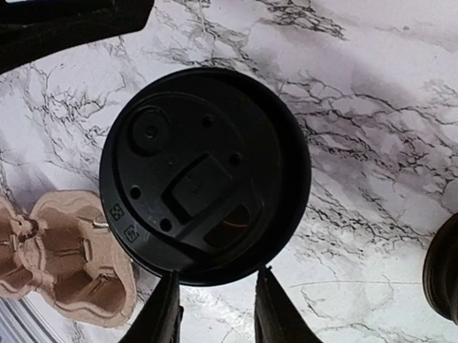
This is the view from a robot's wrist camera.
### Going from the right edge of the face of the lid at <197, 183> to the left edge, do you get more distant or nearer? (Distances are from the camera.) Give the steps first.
Normal (right, down, forward): (-0.22, -0.08, -0.97)
Result: More distant

